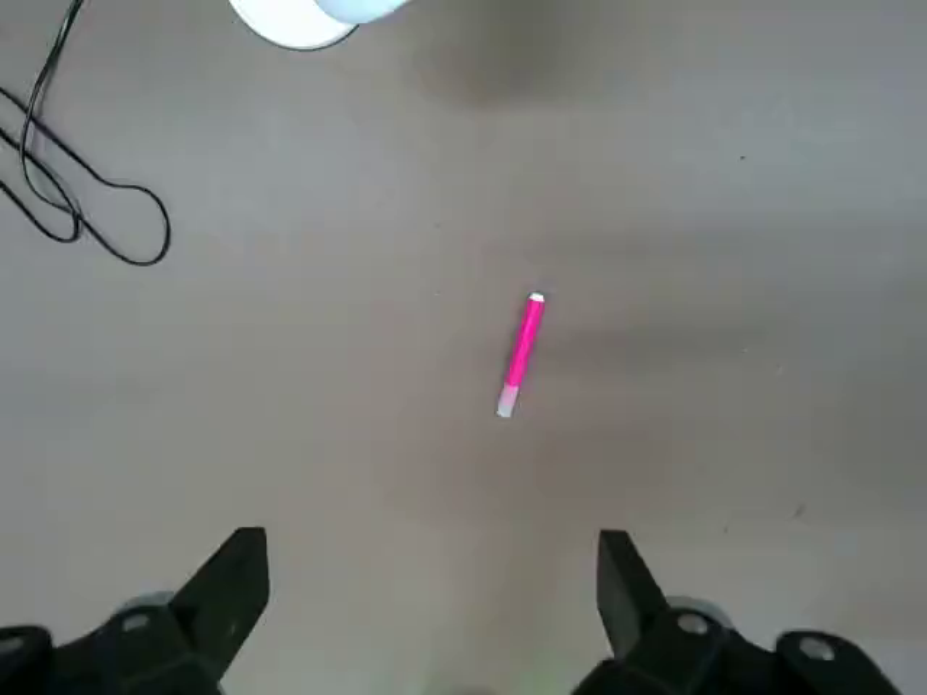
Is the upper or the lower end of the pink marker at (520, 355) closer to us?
The upper end.

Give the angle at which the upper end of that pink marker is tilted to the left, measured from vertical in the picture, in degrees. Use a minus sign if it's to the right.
-17

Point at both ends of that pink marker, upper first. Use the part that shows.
(539, 293) and (502, 417)

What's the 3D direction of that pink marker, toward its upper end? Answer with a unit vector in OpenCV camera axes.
x=0.26, y=-0.94, z=-0.23

